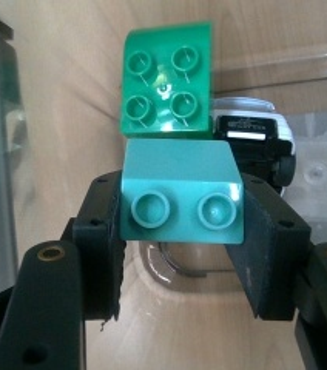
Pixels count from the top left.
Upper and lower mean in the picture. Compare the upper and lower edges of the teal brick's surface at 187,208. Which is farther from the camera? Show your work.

Normal (right, down, forward): x=0.01, y=0.21, z=-0.98
Result: lower

